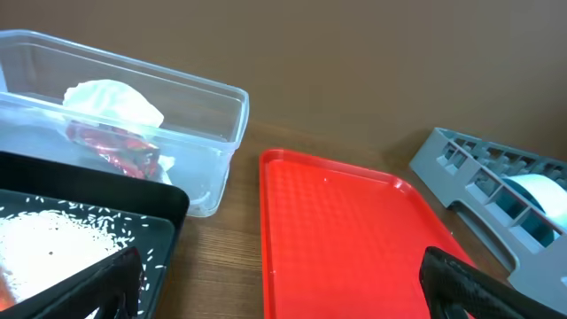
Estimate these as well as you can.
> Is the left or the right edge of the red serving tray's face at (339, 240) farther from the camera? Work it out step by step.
Normal (right, down, forward): [0.30, -0.82, -0.49]
Result: right
